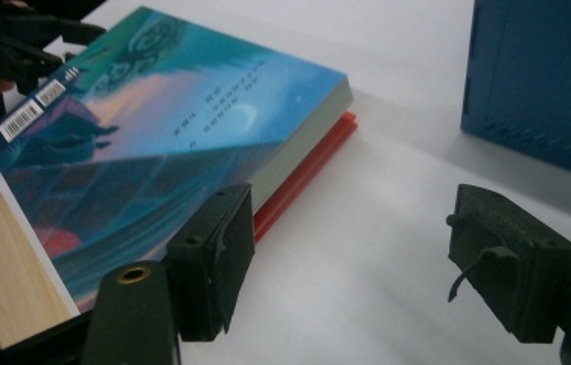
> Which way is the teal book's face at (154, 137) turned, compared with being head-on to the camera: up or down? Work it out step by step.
Normal (right, down, forward): (-0.37, -0.49, -0.79)
Result: up
